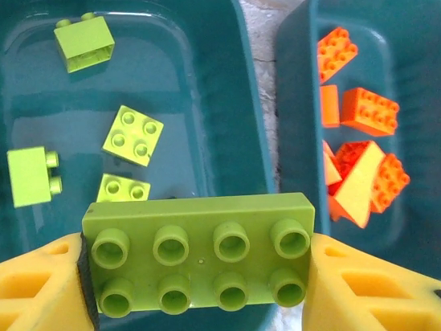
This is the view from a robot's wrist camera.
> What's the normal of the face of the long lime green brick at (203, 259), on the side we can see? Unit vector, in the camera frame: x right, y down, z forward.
[0.11, 0.32, -0.94]
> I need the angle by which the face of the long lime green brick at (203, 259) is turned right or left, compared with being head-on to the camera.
right by 4°
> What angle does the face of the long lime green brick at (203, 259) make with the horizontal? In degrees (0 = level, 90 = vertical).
27°
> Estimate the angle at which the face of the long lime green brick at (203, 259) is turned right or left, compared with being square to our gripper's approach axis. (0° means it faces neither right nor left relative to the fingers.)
right by 2°
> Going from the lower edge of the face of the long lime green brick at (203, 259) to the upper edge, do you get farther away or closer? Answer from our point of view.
closer
